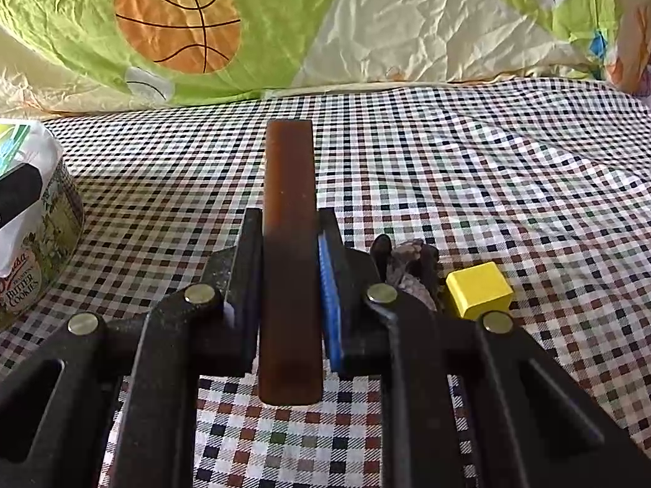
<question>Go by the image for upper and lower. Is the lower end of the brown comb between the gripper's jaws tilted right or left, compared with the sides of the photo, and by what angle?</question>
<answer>0°.</answer>
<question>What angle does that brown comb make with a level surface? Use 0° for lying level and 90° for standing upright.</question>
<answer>24°.</answer>
